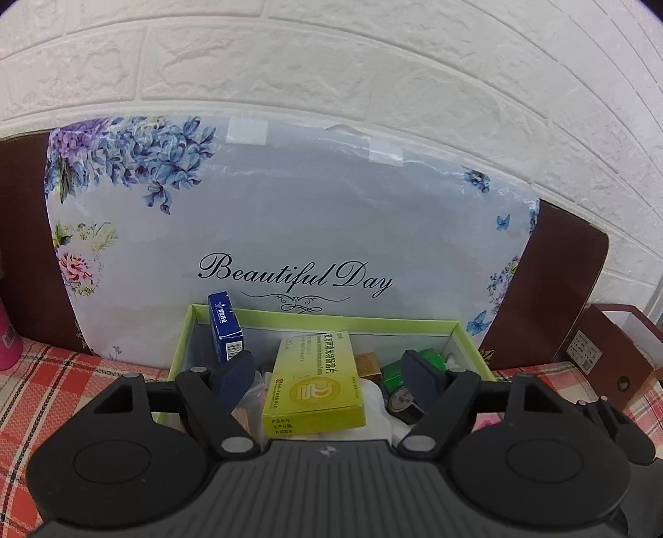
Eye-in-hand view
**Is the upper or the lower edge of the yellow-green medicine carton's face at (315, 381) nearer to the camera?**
the lower edge

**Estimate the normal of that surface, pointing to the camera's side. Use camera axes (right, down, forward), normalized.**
x=-0.08, y=-0.97, z=-0.25

